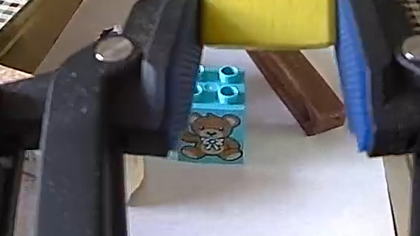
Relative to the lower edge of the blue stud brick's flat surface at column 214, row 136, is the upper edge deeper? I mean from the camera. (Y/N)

N

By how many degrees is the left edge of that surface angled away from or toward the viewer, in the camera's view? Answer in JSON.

{"direction": "away", "degrees": 3}

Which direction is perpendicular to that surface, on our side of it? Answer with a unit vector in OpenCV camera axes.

[-0.05, 0.66, -0.75]

